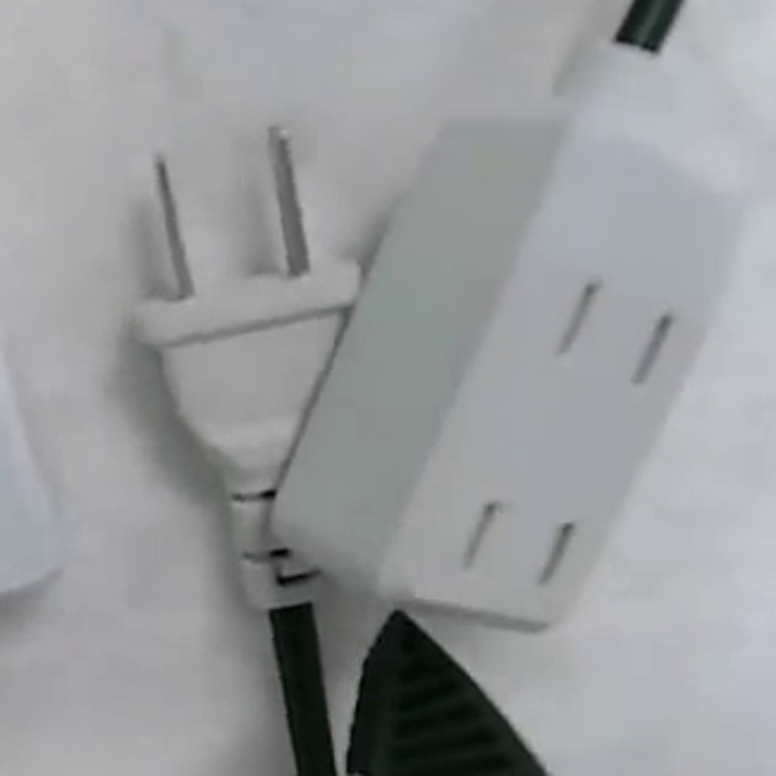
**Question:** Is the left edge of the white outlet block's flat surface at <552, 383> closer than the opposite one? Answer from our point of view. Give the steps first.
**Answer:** Normal (right, down, forward): [0.50, 0.27, -0.82]
Result: Yes.

